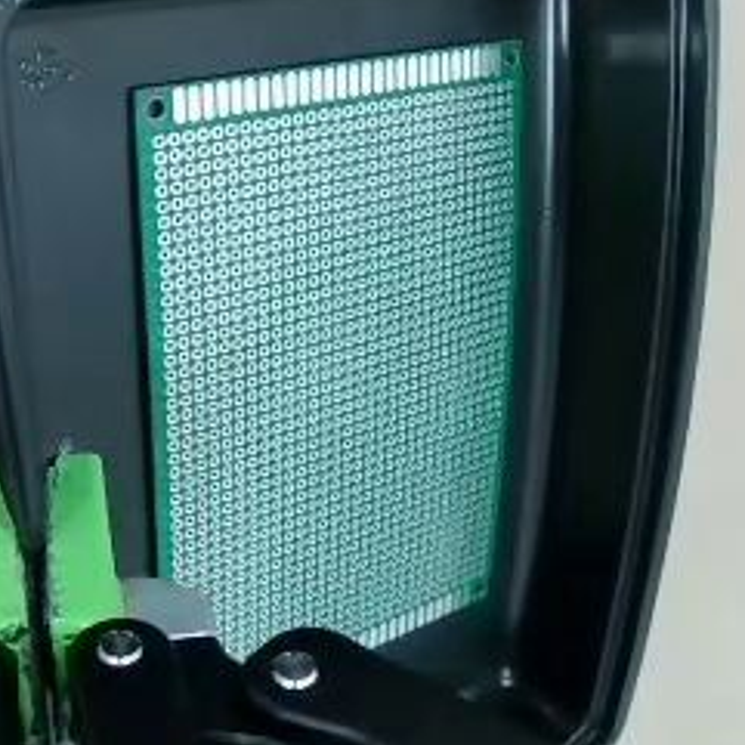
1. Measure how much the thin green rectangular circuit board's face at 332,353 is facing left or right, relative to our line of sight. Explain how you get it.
Normal (right, down, forward): [0.56, 0.35, -0.75]
Result: right by 34°
